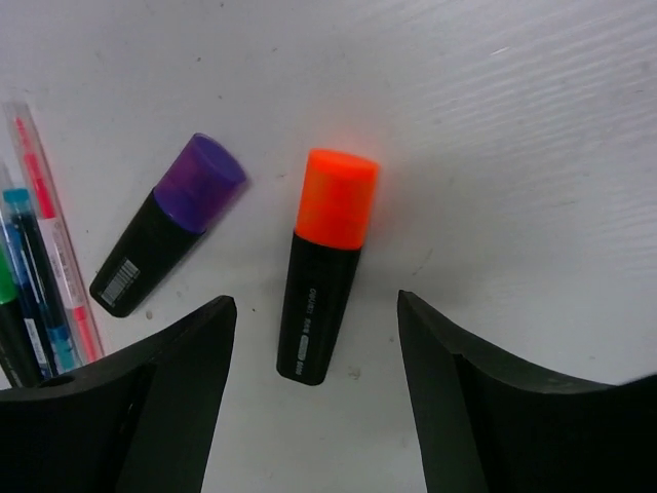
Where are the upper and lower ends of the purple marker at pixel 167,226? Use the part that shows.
227,150 and 103,309

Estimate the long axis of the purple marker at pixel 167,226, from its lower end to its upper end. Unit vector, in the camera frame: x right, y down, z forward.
x=0.67, y=-0.59, z=-0.45

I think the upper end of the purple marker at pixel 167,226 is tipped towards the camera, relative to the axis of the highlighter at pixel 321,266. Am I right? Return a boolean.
true

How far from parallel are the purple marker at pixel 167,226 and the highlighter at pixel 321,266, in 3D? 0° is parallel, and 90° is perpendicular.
33°

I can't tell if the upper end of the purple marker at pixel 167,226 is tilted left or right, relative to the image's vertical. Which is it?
right

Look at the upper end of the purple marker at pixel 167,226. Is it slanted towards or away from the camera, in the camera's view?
towards

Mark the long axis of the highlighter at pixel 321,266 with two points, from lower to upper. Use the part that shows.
298,382 and 344,153

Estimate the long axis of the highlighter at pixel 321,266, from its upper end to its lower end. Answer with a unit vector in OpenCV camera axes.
x=-0.18, y=0.88, z=0.44

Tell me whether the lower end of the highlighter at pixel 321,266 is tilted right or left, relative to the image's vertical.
left

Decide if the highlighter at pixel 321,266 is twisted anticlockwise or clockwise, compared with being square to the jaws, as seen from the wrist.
clockwise

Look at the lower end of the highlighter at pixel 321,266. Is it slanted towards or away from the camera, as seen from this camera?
away

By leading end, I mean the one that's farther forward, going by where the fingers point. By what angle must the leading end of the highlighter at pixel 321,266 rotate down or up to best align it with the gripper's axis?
turn it 67° down

